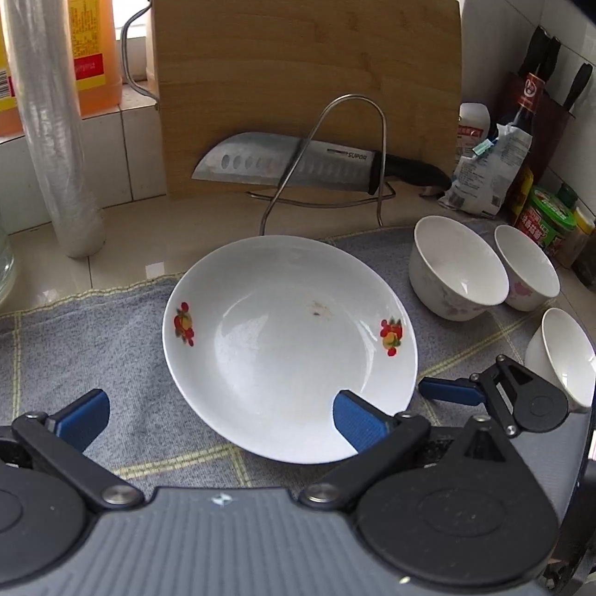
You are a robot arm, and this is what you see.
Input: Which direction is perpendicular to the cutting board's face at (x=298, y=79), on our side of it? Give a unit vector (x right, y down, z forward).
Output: (0.48, 0.51, -0.71)
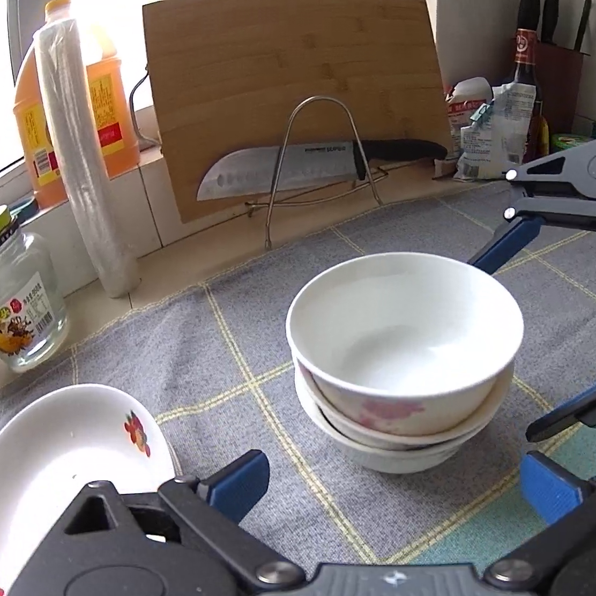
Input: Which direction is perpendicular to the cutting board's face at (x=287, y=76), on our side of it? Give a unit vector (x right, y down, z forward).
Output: (0.37, 0.20, -0.91)
